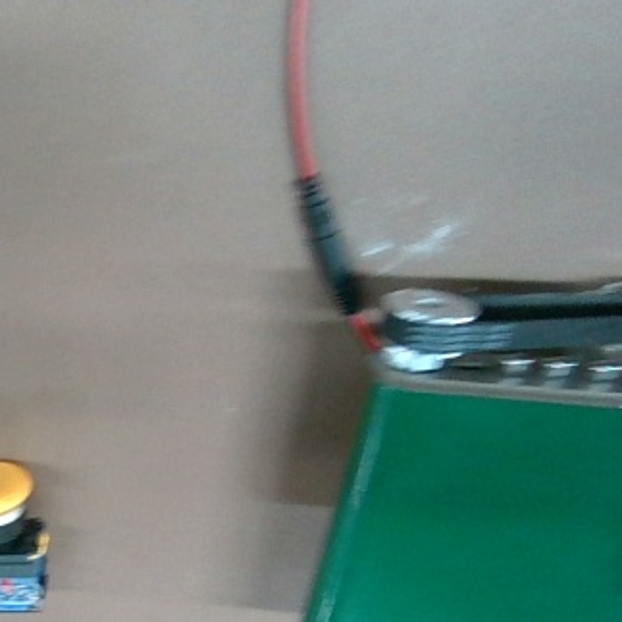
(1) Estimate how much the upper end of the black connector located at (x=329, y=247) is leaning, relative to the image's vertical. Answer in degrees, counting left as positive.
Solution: 20
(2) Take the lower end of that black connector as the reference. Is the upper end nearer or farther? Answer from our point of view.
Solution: nearer
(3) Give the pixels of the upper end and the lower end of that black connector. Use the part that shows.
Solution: (x=304, y=178) and (x=353, y=314)
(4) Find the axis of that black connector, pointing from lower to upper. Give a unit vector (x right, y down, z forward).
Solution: x=-0.34, y=-0.86, z=-0.38
